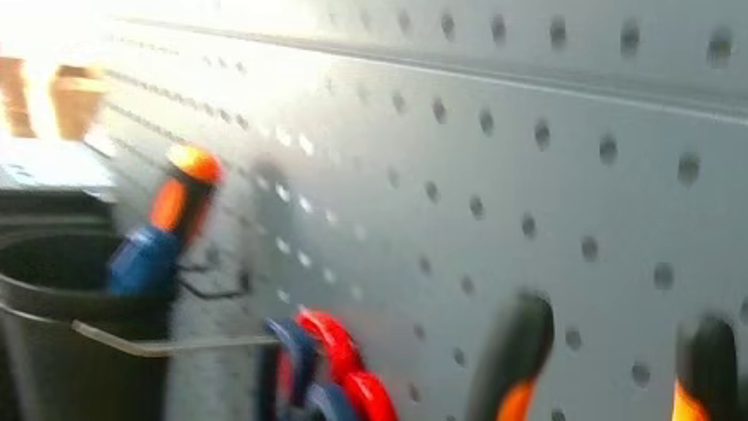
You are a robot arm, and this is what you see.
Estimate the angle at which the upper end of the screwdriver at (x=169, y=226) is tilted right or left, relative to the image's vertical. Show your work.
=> Ends: upper (x=210, y=153); lower (x=128, y=301)
Result: 29° right
